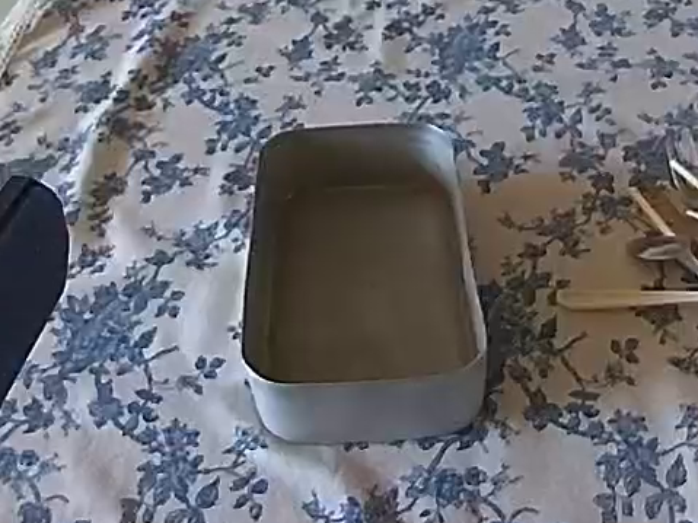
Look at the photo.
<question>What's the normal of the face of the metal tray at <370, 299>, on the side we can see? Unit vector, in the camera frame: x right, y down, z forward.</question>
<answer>[-0.07, -0.69, -0.72]</answer>
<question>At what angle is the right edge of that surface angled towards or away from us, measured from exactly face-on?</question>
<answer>Towards by 4 deg.</answer>
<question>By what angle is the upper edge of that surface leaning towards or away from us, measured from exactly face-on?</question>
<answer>Away by 41 deg.</answer>
